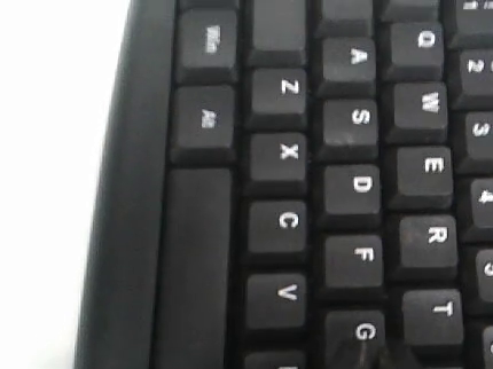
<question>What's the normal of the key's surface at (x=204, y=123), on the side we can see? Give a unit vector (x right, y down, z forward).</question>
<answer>x=-0.23, y=-0.38, z=-0.90</answer>
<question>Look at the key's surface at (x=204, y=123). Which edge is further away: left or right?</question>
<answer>the left edge</answer>
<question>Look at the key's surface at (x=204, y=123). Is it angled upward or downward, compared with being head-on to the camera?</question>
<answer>upward</answer>
